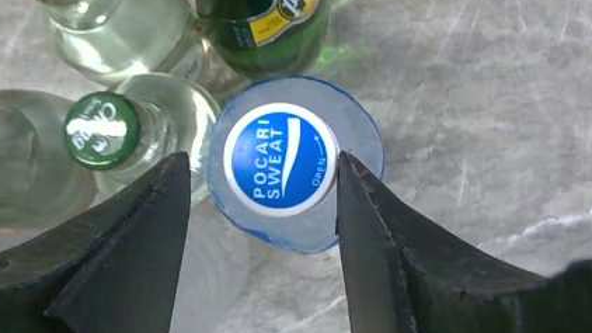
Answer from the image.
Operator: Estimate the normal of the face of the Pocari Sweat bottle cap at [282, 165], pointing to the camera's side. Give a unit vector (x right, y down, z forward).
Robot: (-0.06, 0.04, -1.00)
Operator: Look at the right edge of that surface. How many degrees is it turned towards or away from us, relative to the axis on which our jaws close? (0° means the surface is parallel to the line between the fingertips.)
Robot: 4 deg towards
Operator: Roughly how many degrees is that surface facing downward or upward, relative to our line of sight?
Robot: 2 deg down
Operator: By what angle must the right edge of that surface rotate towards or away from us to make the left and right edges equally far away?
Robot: turn it 5 deg away from us
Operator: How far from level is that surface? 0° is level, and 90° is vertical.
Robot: 3 deg
